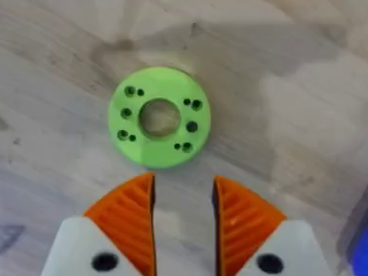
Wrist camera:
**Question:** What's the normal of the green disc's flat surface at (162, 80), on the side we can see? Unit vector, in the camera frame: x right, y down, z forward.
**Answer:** x=0.02, y=0.30, z=-0.95

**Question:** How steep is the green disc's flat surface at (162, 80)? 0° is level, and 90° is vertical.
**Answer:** 2 degrees

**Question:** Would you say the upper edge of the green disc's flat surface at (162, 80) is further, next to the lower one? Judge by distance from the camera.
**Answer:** no

